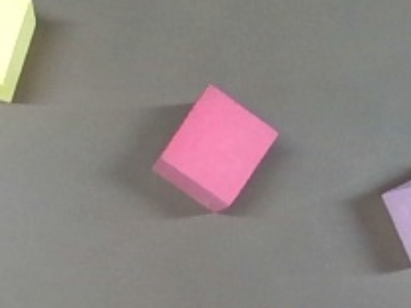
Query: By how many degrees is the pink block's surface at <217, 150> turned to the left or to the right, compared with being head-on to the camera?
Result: 11° right
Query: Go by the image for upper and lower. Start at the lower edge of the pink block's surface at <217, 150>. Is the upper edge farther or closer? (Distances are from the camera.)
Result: farther
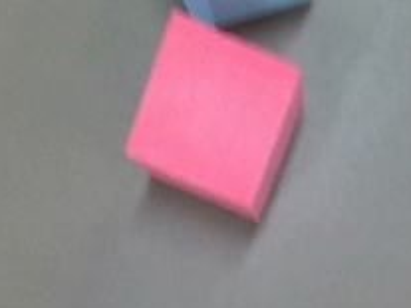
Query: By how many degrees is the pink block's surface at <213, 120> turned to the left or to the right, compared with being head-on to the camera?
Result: 6° left
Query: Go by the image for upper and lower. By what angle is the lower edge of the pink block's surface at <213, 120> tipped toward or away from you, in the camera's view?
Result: 12° toward
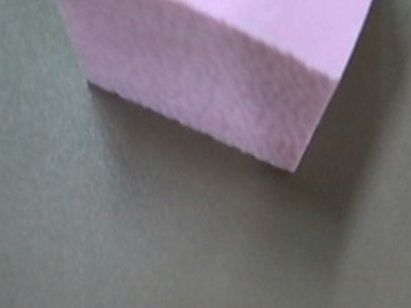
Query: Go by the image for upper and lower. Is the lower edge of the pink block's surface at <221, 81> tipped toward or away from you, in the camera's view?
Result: away
